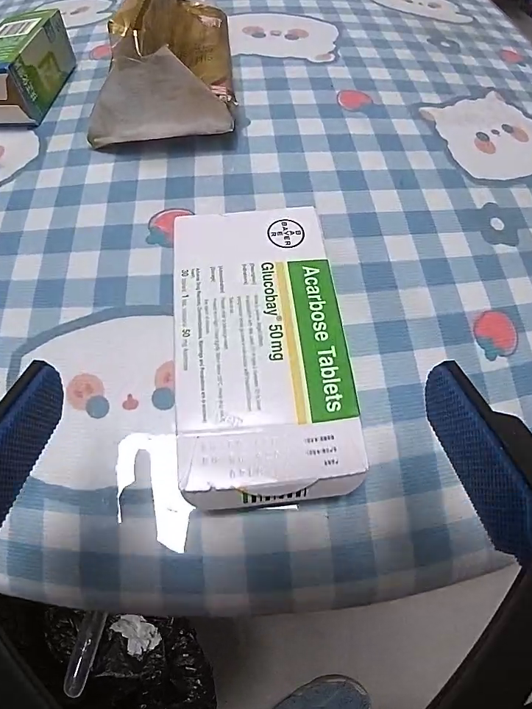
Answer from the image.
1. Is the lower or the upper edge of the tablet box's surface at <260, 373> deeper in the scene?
the upper edge
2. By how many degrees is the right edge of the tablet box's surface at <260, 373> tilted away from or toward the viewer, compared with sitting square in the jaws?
0°
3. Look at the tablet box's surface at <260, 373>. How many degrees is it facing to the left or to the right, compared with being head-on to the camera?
to the right by 1°
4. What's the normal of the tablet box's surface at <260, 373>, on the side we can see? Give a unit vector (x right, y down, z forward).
[0.03, -0.39, -0.92]
